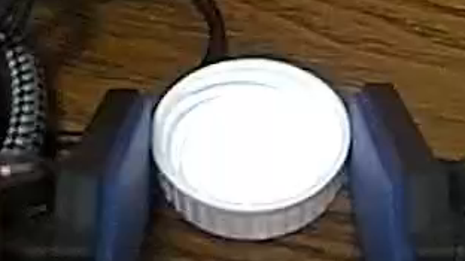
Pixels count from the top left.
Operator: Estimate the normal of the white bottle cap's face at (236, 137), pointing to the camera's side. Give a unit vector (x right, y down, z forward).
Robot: (-0.01, -0.22, -0.98)
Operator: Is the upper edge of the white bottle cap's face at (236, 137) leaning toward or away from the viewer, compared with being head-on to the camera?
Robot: Away
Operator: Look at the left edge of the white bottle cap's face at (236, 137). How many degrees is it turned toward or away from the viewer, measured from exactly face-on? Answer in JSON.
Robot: {"direction": "away", "degrees": 1}
